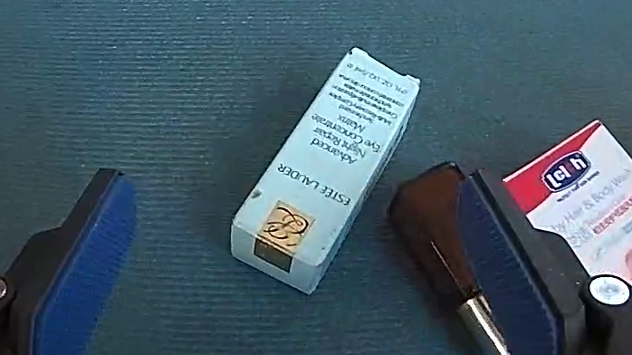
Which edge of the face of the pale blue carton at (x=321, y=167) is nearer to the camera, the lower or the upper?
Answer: the lower edge
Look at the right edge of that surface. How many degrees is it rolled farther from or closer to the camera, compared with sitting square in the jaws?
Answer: farther from the camera by 2 degrees
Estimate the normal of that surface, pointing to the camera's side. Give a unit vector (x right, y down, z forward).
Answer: (0.08, -0.45, -0.89)
